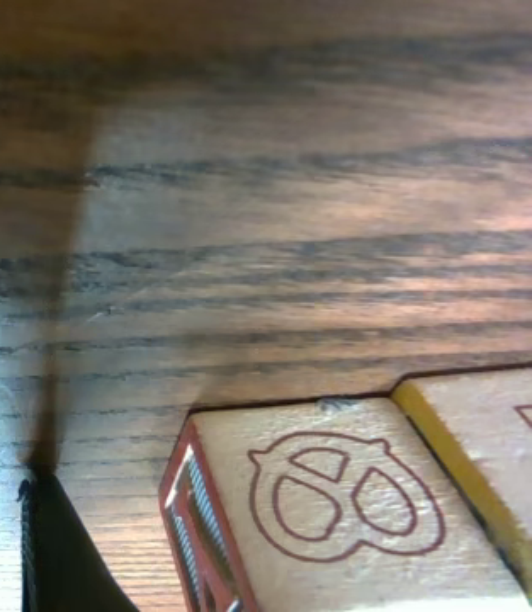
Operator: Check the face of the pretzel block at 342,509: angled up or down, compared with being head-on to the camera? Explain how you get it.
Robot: Normal (right, down, forward): (0.22, -0.71, -0.67)
Result: Up
